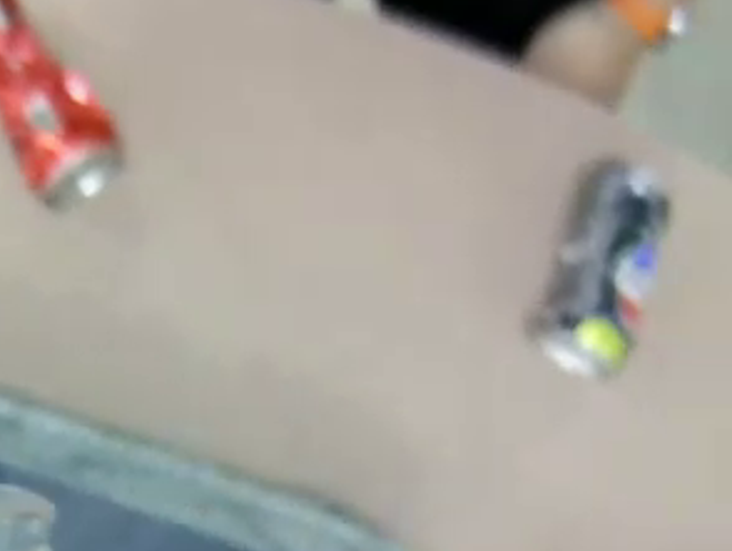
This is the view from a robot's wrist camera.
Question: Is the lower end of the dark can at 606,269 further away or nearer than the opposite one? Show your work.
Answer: Ends: lower 570,372; upper 637,165
Axis, upper to lower (right, down, forward): (-0.40, 0.88, -0.24)
Result: Nearer.

